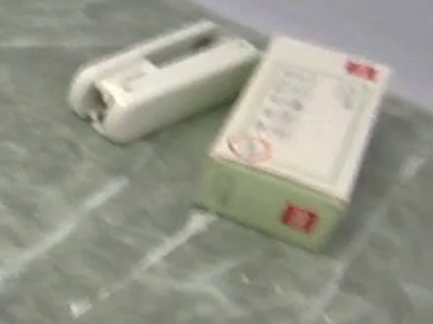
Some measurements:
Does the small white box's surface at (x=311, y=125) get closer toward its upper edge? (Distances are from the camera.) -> No.
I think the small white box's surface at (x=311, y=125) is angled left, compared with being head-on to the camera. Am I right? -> No.
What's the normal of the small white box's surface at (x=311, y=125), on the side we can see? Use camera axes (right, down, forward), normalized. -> (0.25, -0.73, -0.64)
